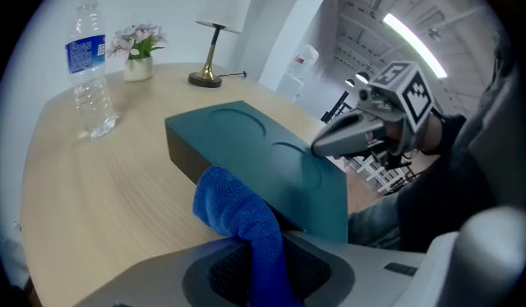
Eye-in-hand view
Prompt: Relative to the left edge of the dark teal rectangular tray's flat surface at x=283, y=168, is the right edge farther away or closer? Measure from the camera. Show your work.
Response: Normal (right, down, forward): [0.38, -0.70, -0.61]
Result: farther away

